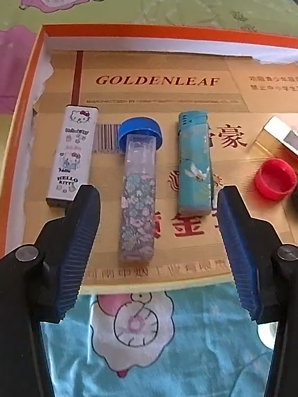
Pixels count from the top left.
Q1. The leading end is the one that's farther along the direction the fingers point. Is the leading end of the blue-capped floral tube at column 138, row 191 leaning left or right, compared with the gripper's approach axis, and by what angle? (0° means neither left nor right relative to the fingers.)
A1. left by 1 degree

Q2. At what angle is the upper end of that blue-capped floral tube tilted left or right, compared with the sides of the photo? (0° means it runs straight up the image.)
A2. right by 1 degree

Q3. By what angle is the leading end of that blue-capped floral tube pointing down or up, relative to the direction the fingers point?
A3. up by 34 degrees

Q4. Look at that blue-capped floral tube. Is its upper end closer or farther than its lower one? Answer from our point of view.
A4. farther

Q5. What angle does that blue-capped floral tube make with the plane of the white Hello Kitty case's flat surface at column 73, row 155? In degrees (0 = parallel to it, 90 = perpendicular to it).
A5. 1 degree

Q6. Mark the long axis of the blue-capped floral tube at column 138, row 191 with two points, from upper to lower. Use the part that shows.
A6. column 140, row 117 and column 137, row 265

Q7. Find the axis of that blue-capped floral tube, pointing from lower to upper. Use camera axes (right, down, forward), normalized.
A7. [0.00, -0.90, 0.43]

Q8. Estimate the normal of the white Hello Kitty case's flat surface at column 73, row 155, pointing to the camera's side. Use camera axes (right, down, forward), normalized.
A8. [0.12, -0.41, -0.90]

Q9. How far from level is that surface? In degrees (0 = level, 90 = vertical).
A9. 3 degrees

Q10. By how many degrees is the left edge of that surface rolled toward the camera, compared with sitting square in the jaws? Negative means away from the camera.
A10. 8

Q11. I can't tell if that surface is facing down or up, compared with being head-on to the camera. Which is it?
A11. up

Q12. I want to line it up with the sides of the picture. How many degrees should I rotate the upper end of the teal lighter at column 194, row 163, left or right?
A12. turn it right by 2 degrees

